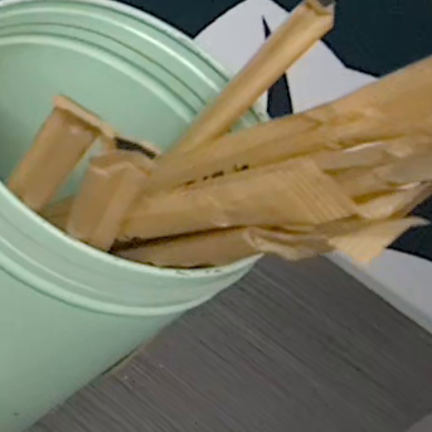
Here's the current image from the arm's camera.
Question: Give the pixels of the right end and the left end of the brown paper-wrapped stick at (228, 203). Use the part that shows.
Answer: (351, 184) and (121, 220)

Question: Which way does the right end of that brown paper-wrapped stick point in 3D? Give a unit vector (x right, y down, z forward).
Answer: (0.75, -0.13, -0.65)

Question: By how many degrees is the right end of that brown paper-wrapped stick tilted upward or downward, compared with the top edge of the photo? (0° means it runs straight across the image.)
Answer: Up by 9 degrees.

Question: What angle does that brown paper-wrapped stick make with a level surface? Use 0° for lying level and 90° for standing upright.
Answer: 63 degrees.

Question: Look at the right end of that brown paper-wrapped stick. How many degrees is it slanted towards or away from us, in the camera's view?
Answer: Towards by 40 degrees.

